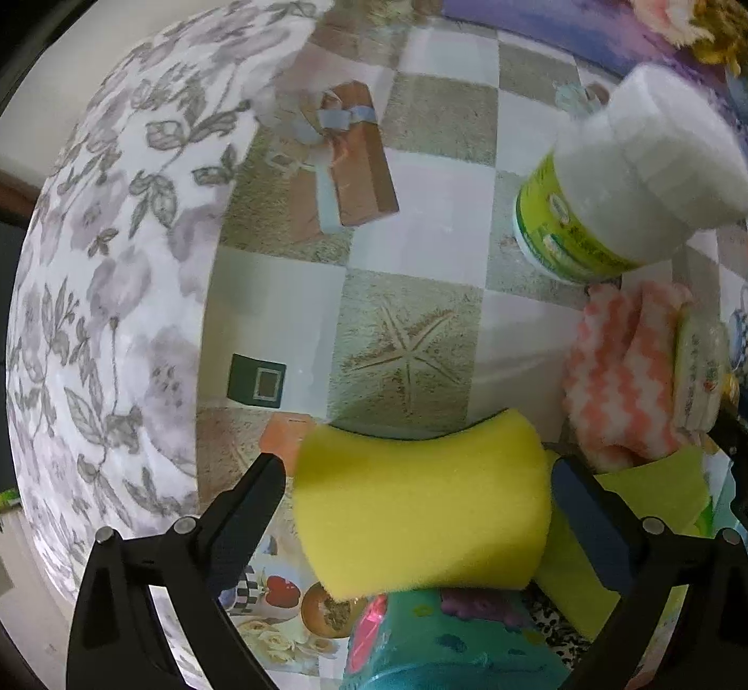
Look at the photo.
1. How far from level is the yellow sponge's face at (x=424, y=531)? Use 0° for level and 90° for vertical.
7 deg.
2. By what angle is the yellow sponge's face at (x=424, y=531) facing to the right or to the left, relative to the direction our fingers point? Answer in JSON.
{"direction": "right", "degrees": 7}
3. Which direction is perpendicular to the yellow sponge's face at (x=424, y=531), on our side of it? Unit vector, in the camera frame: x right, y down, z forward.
(0.01, 0.06, -1.00)
